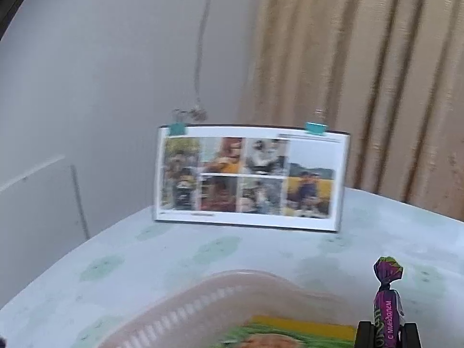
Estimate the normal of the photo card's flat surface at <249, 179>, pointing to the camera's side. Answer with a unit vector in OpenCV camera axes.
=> x=-0.26, y=0.01, z=-0.97
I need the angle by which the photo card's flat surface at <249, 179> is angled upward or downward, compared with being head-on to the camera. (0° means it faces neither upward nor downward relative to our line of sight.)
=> 1° downward.
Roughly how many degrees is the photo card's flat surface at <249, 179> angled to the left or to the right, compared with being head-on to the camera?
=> 12° to the left.
